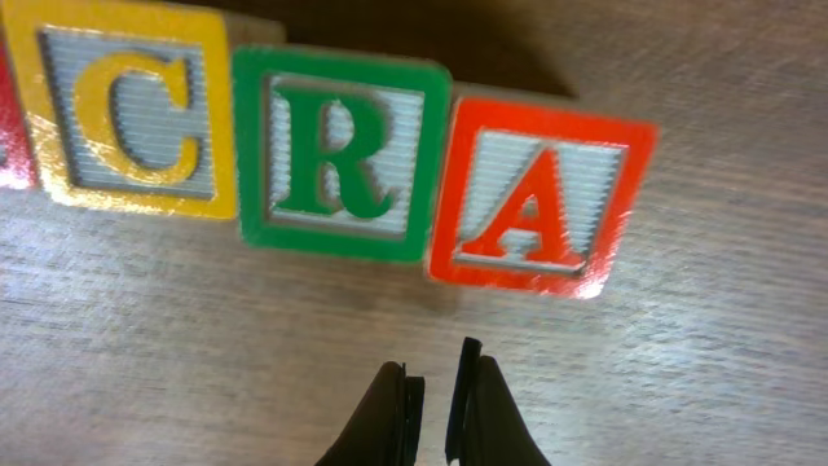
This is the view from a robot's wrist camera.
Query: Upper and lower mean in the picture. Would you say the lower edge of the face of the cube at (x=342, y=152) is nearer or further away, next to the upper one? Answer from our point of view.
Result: Further away
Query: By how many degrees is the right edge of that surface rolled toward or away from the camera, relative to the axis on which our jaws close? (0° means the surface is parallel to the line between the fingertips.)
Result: Away by 1°
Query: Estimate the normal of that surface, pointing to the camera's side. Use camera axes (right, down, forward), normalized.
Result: (0.02, 0.40, -0.92)
